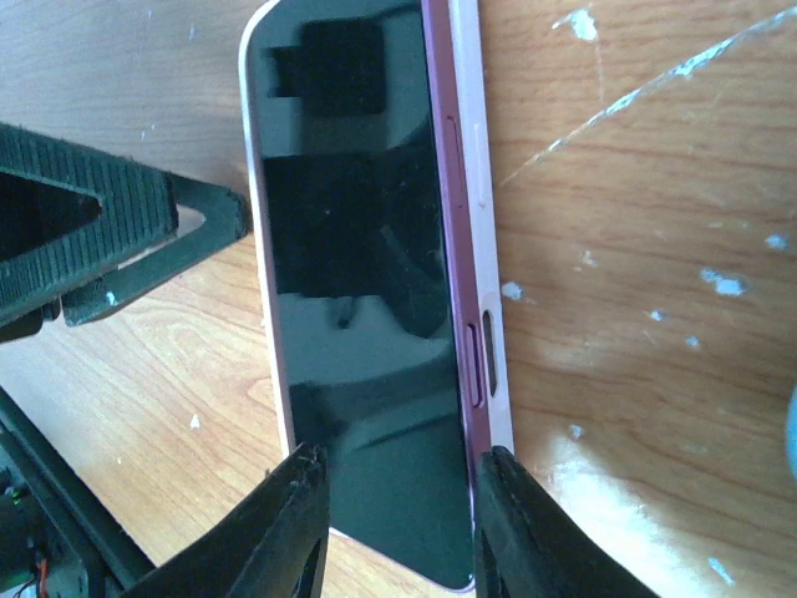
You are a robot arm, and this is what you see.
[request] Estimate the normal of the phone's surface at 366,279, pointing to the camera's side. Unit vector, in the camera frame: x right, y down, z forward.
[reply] x=-0.64, y=0.13, z=-0.76
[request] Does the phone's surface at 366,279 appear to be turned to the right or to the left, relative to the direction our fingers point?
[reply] Left.
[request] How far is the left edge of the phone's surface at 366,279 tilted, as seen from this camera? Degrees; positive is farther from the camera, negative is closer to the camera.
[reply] 44
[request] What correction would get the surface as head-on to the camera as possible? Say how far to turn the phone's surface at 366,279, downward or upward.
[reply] Turn it up by 8°.
